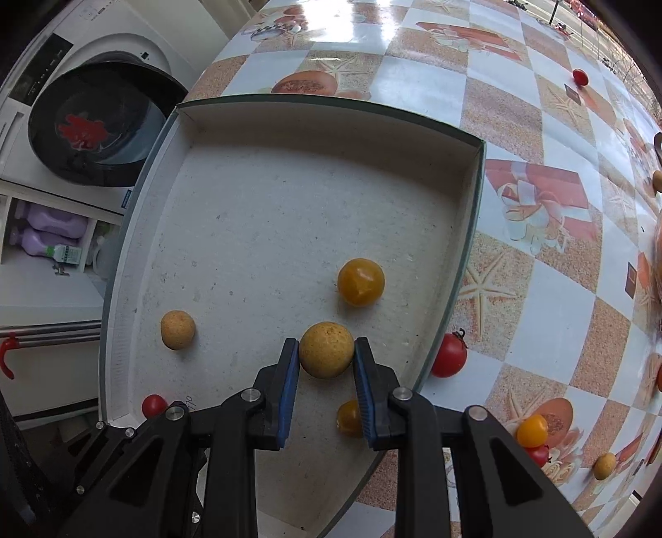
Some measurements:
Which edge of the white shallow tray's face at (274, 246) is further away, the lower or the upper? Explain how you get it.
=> Normal (right, down, forward): [-0.20, -0.11, -0.97]
Result: upper
